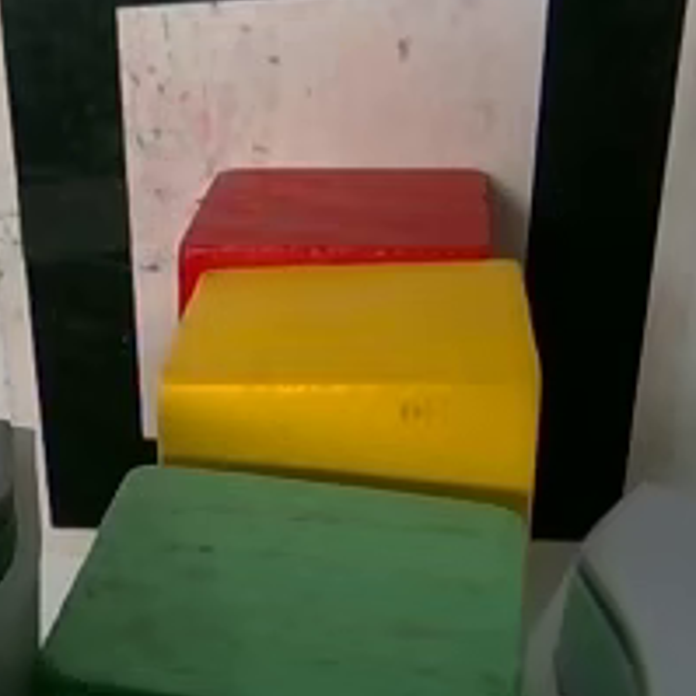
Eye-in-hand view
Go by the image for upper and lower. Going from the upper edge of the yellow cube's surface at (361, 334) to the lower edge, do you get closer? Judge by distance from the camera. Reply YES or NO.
YES
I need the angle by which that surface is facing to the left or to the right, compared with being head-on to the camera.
Right by 1°.
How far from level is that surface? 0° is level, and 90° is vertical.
88°.
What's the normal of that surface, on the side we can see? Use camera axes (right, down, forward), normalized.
[0.01, -0.93, -0.37]
